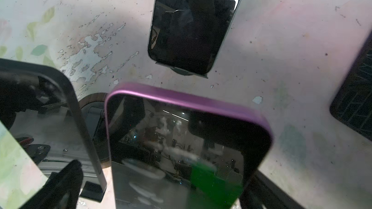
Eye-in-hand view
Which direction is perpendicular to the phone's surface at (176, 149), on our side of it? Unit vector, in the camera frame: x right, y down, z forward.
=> x=-0.08, y=0.58, z=-0.81
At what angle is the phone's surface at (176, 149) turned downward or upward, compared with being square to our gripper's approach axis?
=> Down by 1°.
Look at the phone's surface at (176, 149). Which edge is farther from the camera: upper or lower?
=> Lower.
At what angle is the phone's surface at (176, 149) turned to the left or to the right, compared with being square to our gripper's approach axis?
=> Left by 15°.
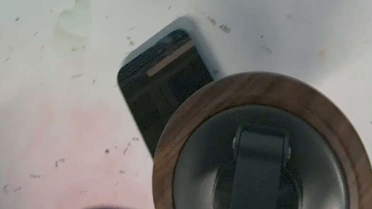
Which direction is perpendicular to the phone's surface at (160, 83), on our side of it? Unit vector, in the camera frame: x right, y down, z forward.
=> x=-0.35, y=0.01, z=-0.94
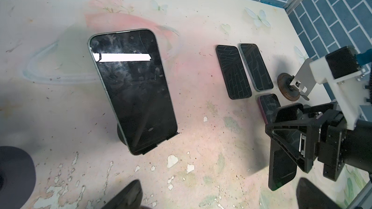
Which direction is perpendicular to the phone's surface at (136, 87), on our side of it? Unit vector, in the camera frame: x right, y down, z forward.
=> x=0.51, y=0.25, z=-0.82
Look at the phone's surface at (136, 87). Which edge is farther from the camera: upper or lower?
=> Lower.
